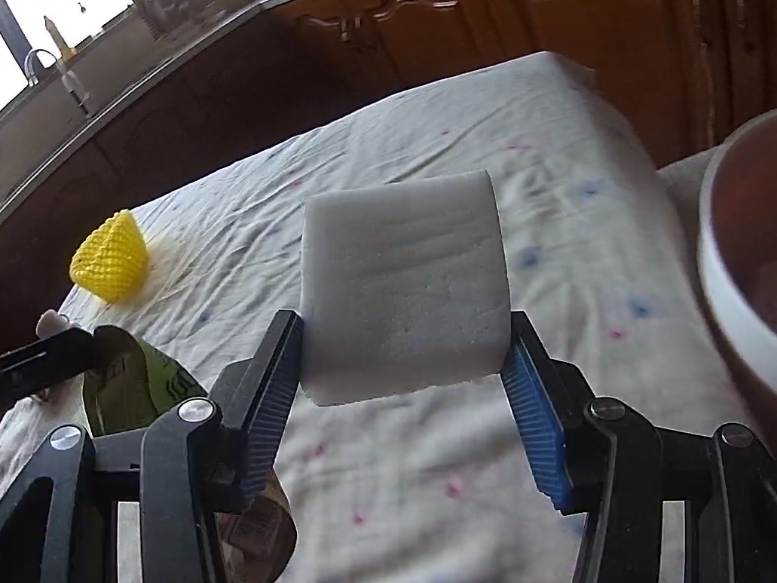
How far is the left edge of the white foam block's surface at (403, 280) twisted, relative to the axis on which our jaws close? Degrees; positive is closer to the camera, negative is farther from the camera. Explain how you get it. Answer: Normal (right, down, forward): (-0.15, -0.37, -0.92)
Line between the fingertips: (1.00, 0.00, -0.01)
Result: -8
